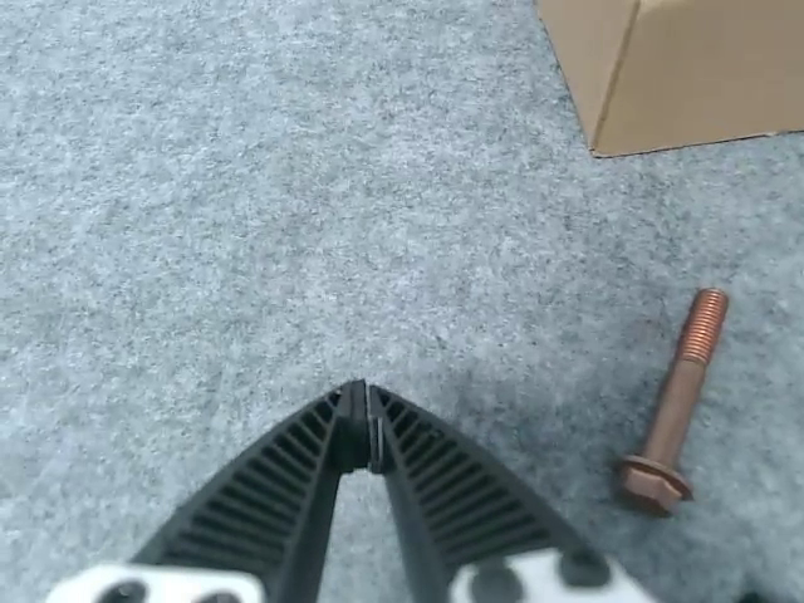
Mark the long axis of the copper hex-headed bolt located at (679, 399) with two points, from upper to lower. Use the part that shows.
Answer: (713, 288) and (645, 510)
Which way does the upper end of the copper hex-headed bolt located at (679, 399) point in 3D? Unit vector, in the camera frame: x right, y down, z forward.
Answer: [0.48, -0.75, 0.46]
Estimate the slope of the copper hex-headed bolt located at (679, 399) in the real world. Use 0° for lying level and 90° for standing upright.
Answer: 7°.
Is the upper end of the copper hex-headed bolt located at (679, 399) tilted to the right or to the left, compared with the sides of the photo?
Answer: Right.
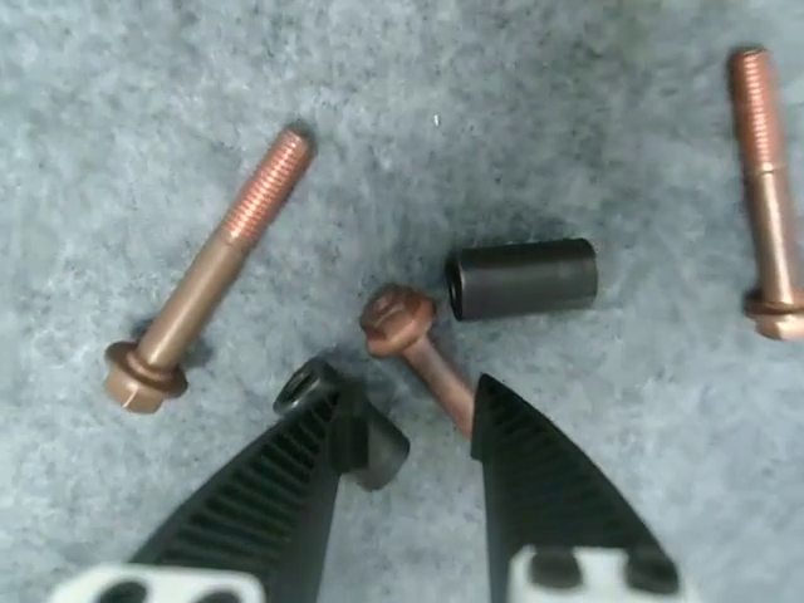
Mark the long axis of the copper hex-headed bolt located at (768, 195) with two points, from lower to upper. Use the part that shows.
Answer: (786, 338) and (748, 47)
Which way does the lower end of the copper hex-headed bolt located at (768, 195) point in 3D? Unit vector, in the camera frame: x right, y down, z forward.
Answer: [0.27, 0.93, 0.23]
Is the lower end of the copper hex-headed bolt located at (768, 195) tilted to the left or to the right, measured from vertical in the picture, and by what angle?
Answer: 8° right.
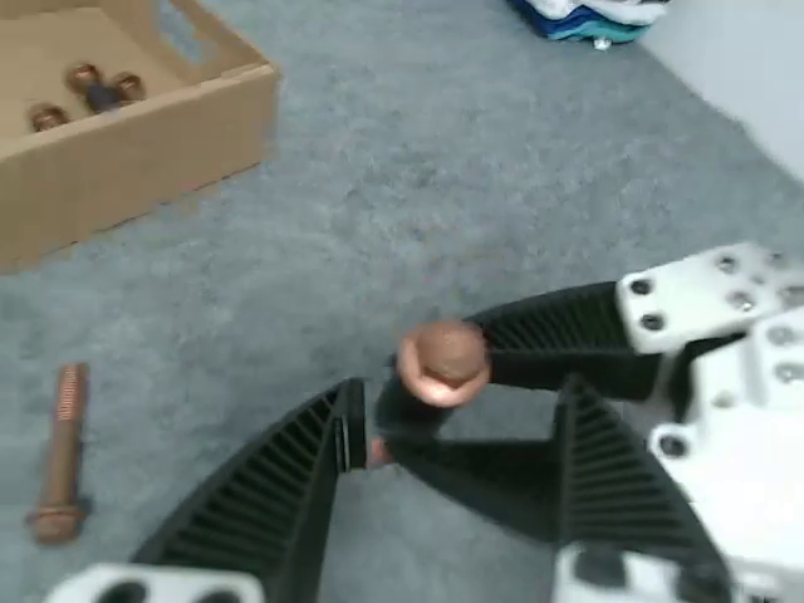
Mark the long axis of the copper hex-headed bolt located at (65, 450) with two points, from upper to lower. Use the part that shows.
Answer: (74, 363) and (55, 543)
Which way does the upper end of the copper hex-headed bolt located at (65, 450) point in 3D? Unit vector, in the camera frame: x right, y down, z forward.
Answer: [-0.25, -0.76, 0.60]
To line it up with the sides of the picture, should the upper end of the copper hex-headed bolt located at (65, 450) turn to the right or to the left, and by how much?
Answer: Turn it 6° left.
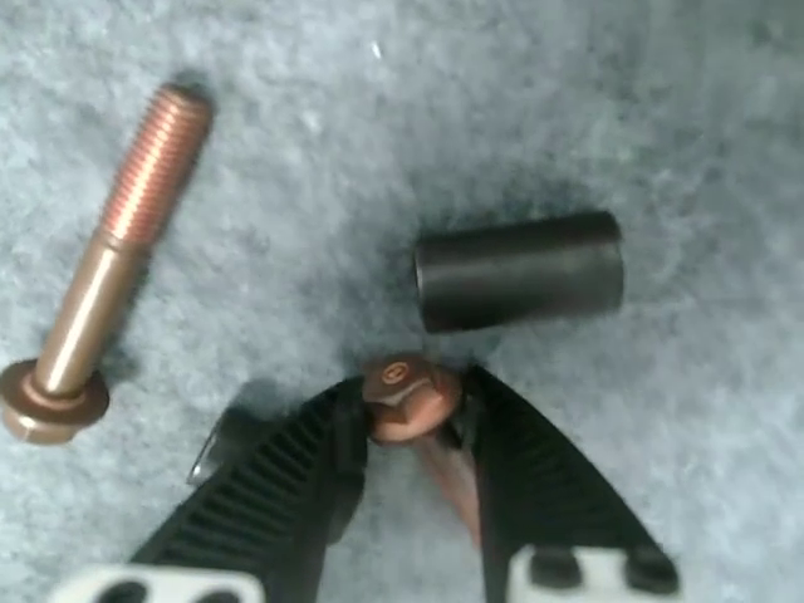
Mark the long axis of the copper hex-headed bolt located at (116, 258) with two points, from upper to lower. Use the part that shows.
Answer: (192, 86) and (34, 443)
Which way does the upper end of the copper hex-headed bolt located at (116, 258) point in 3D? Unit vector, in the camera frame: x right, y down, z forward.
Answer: [0.52, -0.79, -0.32]
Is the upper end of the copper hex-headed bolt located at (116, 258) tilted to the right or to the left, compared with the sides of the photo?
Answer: Right.
